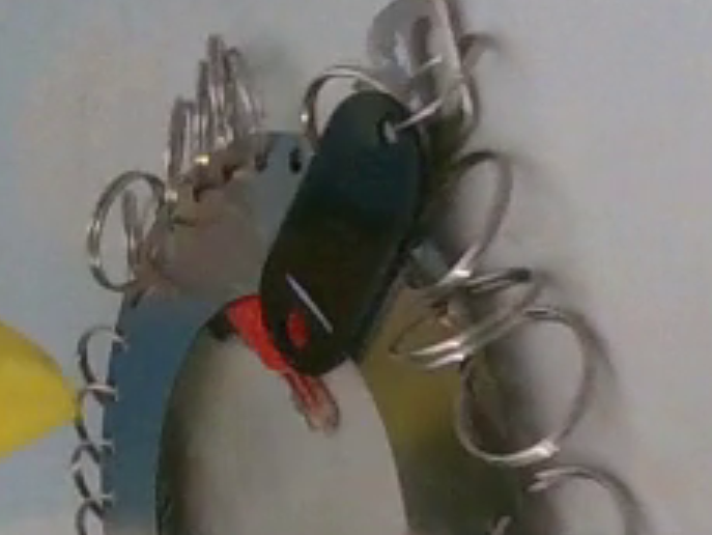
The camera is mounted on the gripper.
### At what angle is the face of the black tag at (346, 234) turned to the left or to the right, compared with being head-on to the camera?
52° to the left

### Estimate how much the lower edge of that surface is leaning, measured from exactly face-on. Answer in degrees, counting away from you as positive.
4

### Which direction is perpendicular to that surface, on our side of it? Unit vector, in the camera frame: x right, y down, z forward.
(-0.78, 0.06, -0.62)

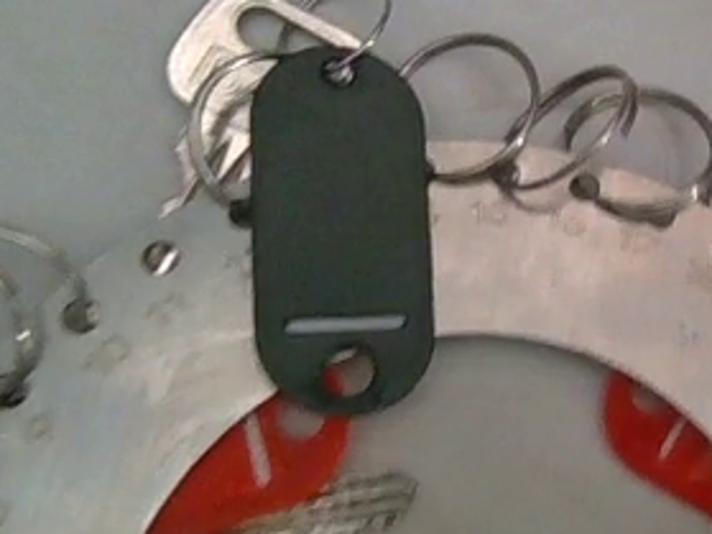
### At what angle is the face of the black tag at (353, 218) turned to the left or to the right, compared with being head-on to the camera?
4° to the right

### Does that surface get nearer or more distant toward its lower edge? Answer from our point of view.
Nearer

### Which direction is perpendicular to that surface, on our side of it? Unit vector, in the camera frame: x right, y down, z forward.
(0.06, -0.17, -0.98)

